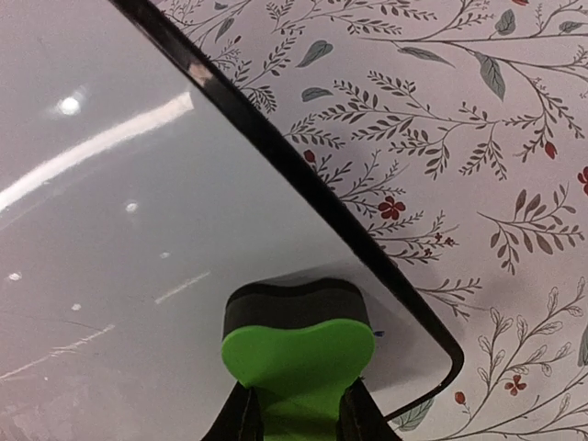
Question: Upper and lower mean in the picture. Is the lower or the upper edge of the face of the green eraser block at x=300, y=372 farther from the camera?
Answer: lower

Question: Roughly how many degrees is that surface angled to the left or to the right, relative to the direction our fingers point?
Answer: right by 2°

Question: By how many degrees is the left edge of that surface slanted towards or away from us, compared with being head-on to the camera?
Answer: towards by 4°

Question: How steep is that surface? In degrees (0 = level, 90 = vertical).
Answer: 39°

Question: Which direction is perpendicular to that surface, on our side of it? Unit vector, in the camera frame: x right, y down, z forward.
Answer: (0.03, 0.34, -0.94)

